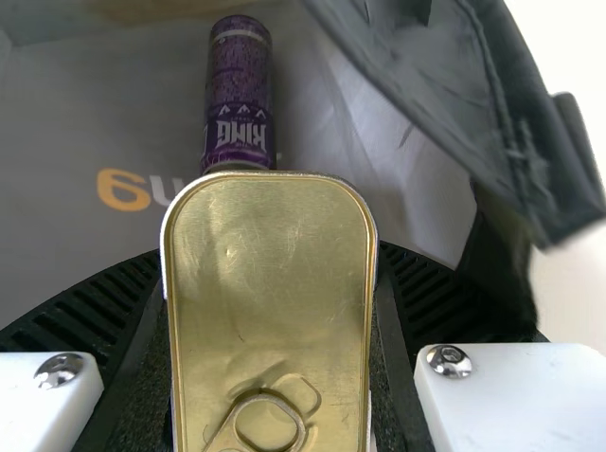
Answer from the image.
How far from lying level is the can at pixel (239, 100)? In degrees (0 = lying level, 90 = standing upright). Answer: 1°
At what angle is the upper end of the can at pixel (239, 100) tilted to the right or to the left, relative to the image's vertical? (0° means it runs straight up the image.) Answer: 1° to the right
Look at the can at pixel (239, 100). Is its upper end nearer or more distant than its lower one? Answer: More distant
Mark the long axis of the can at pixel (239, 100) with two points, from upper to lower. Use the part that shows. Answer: (240, 15) and (239, 176)
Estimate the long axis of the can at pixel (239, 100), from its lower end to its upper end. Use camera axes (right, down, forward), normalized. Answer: [-0.07, -0.90, 0.42]
